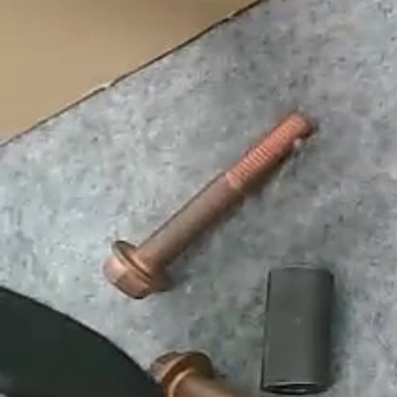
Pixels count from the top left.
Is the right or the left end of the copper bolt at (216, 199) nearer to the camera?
The right end
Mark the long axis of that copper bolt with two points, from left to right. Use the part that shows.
(117, 286) and (307, 119)
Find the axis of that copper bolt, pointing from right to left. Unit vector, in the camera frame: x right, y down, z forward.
(-0.71, 0.69, 0.15)
